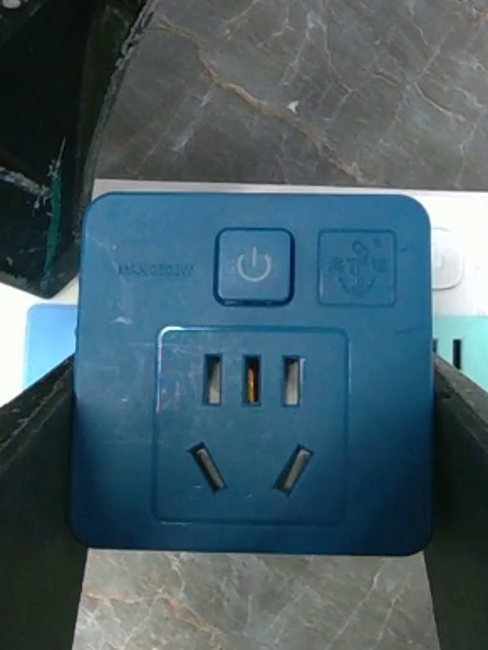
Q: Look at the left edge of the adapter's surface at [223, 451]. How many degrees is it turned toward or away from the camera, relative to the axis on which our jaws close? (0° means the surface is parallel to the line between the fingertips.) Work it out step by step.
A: Normal (right, down, forward): x=-0.04, y=-0.12, z=-0.99
Line between the fingertips: x=1.00, y=0.00, z=-0.03
Result: 1° away from the camera
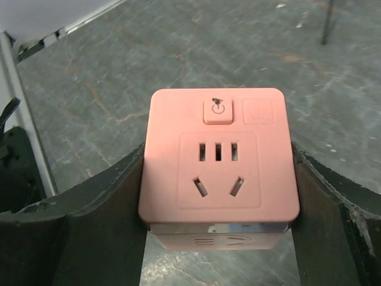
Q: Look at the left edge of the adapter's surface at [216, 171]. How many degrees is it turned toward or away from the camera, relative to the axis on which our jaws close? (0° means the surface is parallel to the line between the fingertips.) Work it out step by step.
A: Normal (right, down, forward): x=-0.08, y=-0.32, z=-0.94
Line between the fingertips: x=0.99, y=0.00, z=-0.11
Result: 1° toward the camera
